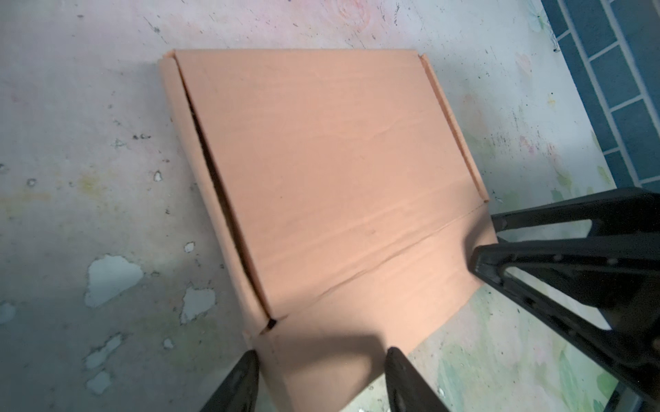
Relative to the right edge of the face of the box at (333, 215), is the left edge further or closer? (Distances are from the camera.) closer
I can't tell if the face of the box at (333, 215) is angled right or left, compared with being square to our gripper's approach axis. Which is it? right
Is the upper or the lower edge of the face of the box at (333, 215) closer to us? the lower edge
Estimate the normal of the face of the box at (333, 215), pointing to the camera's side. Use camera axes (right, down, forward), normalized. x=0.43, y=-0.29, z=-0.86
